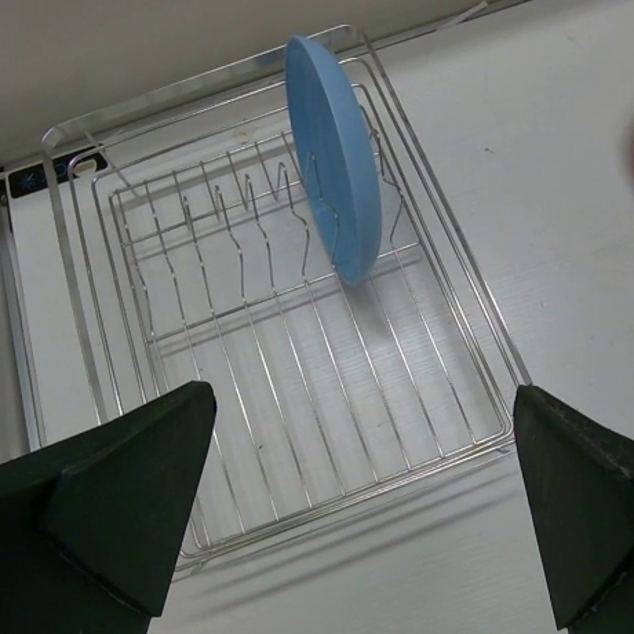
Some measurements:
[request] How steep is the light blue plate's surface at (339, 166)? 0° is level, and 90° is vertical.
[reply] 80°
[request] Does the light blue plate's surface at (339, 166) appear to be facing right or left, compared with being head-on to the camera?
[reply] Left
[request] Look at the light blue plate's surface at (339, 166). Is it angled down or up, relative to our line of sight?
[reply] Down
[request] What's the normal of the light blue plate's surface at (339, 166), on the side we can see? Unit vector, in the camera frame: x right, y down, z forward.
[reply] (-0.95, 0.28, -0.10)
